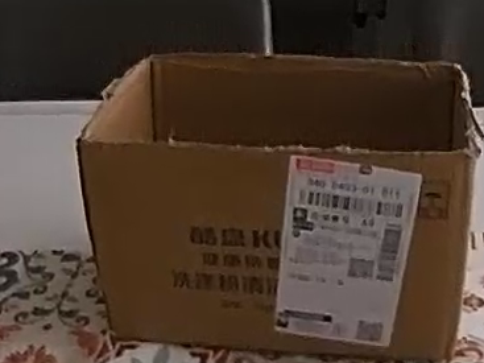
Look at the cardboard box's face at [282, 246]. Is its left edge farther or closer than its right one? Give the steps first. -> Normal (right, down, forward): (-0.20, 0.48, -0.85)
Result: farther
